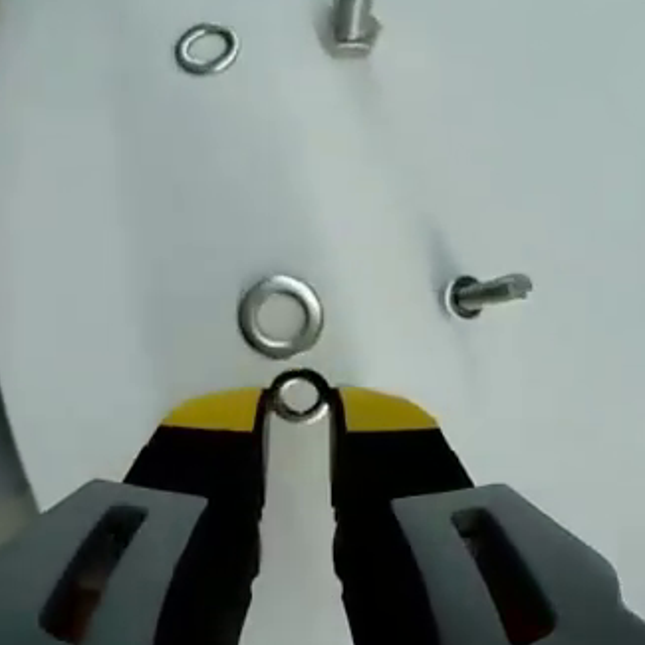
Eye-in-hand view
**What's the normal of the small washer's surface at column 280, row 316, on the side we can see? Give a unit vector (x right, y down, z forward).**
x=0.05, y=-0.01, z=-1.00

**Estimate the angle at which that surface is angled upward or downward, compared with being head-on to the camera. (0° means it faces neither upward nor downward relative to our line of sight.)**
1 degree upward.

